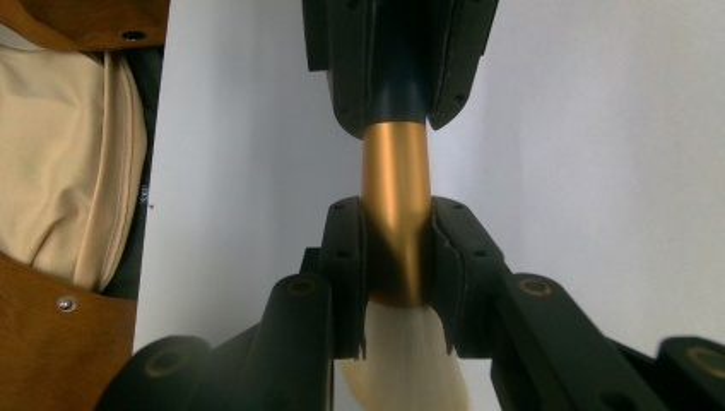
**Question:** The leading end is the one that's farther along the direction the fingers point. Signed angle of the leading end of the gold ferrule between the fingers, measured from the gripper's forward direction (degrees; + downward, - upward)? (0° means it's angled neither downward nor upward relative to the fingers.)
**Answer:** -67

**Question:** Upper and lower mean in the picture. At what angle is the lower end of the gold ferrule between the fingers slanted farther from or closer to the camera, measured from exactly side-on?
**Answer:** Closer to the camera by 4°

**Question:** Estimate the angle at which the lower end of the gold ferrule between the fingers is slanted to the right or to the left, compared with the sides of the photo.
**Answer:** To the right by 2°

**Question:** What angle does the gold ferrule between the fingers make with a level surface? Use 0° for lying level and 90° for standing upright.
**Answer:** 1°

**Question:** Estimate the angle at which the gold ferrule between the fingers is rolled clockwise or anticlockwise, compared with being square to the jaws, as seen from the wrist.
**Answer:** Anticlockwise by 2°

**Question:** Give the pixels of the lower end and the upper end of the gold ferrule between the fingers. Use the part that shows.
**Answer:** x=400, y=305 and x=393, y=123

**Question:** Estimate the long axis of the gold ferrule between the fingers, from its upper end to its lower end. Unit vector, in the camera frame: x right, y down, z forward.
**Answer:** [0.03, 1.00, -0.09]

